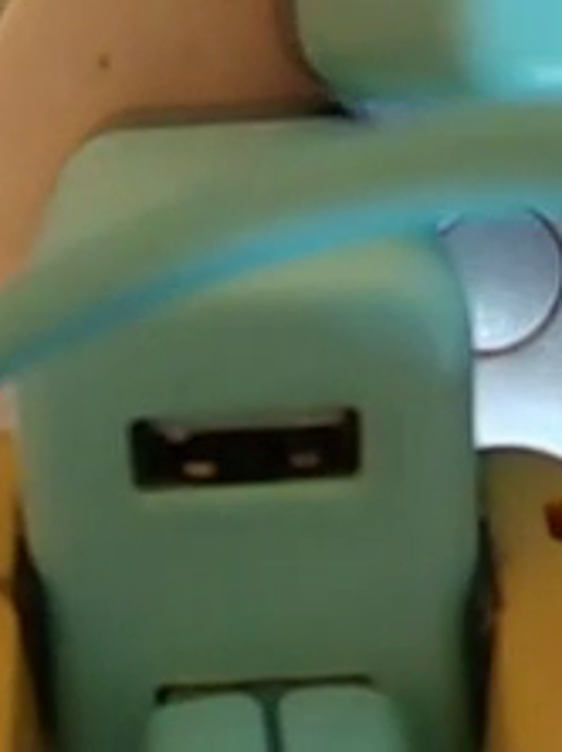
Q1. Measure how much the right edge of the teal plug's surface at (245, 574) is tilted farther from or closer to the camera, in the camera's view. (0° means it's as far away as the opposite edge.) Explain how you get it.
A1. Normal (right, down, forward): x=0.05, y=0.35, z=-0.94
Result: 2° farther from the camera

